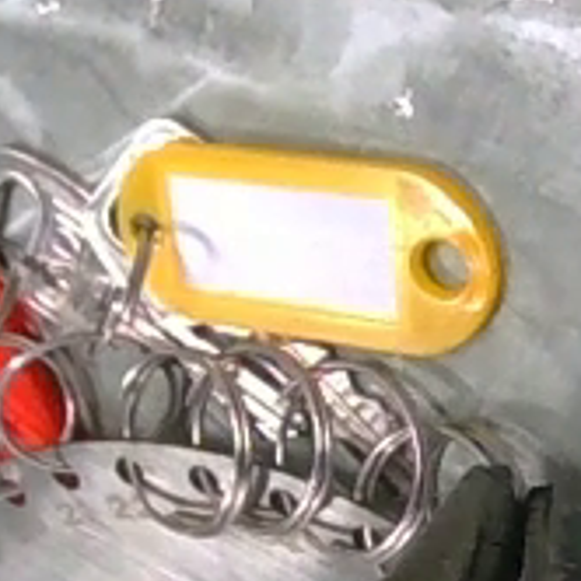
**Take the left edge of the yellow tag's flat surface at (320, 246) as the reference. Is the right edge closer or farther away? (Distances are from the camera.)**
Closer

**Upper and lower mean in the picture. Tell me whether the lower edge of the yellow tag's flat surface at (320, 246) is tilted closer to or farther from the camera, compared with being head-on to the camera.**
Farther

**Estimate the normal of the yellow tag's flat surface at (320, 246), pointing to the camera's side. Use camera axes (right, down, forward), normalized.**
x=-0.56, y=0.37, z=-0.74

